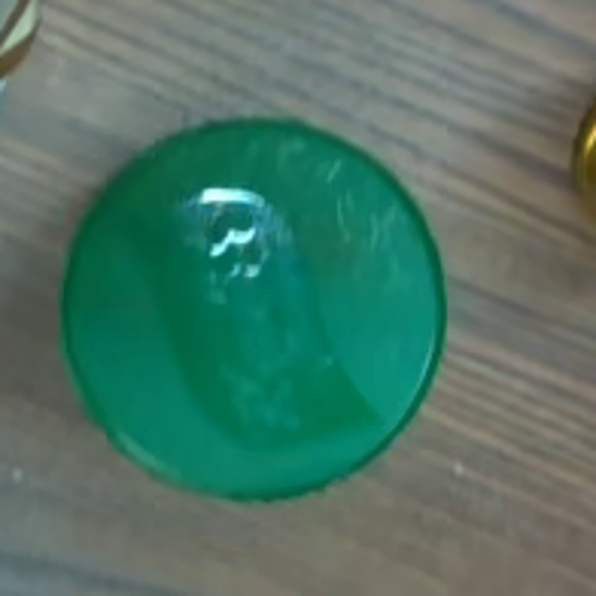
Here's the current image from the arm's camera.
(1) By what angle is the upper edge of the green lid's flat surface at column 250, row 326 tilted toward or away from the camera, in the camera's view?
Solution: Toward the camera by 8 deg.
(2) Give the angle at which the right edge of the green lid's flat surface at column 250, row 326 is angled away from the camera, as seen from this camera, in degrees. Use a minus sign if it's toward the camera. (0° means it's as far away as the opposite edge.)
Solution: 7
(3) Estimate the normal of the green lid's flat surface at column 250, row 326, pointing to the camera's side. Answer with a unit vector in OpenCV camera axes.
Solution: [0.16, 0.11, -0.98]
